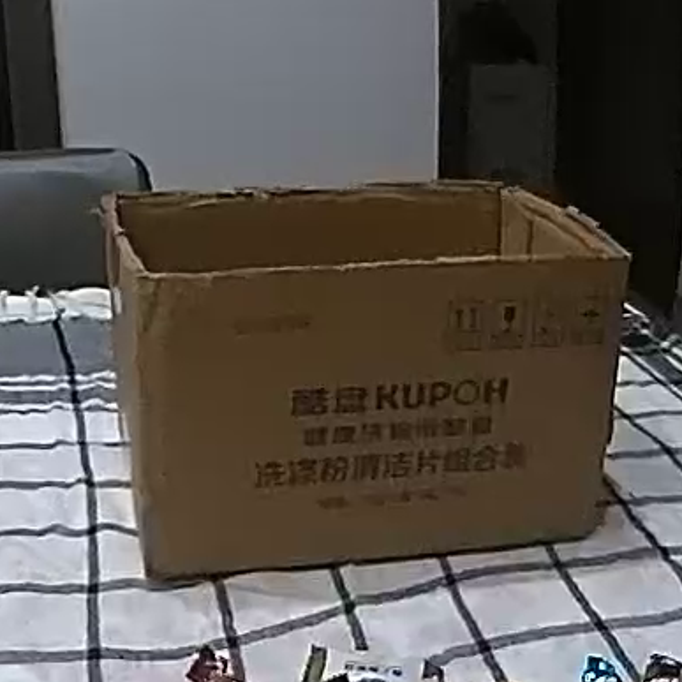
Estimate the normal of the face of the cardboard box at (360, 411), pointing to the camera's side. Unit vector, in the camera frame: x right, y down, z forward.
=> [0.26, 0.37, -0.89]
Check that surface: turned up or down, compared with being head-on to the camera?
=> Down
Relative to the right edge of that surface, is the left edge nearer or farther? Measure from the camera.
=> Nearer
